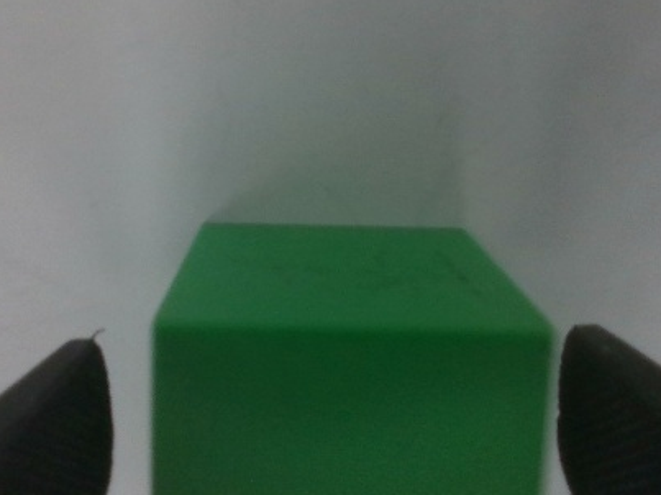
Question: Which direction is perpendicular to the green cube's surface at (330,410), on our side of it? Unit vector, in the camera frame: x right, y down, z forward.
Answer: (0.07, 0.22, -0.97)

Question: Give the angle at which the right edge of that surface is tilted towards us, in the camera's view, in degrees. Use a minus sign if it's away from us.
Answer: -5

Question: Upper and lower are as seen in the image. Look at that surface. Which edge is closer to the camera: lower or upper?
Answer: Upper

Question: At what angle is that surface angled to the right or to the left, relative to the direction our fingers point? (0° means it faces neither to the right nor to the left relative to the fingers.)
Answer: 3° right

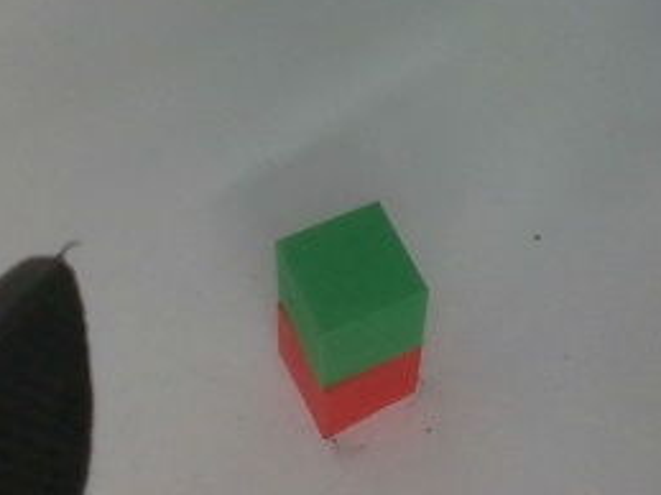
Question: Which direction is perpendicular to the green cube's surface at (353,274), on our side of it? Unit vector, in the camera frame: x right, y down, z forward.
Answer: (-0.02, -0.47, -0.88)

